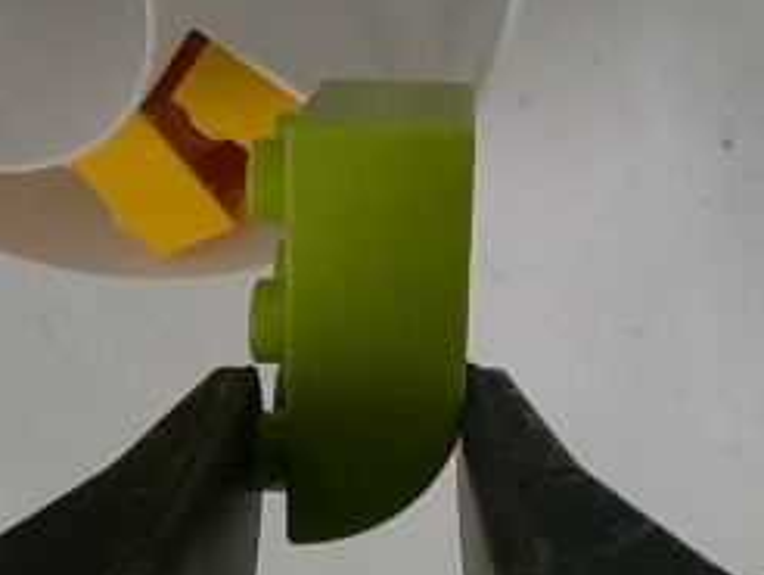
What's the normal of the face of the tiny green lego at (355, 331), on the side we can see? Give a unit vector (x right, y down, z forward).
(-0.01, 0.34, -0.94)
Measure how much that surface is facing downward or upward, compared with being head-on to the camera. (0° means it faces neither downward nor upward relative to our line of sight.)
22 deg down
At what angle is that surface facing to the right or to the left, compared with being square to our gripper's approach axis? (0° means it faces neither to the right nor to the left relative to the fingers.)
0 deg
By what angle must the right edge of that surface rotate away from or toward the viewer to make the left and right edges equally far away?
turn it 2 deg away from the viewer
